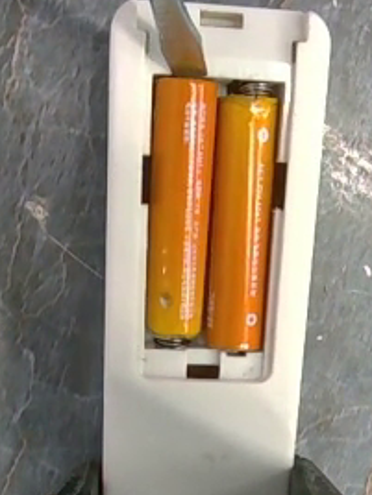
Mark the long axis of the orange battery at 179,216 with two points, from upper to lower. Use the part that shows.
187,78 and 171,345
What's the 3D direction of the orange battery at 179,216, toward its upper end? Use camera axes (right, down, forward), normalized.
x=0.07, y=-0.99, z=-0.08
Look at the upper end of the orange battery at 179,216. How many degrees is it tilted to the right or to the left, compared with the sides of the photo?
3 degrees to the right
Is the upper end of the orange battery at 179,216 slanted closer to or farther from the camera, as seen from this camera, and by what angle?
2 degrees closer to the camera
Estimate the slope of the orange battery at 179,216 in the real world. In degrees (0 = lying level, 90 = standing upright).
0 degrees
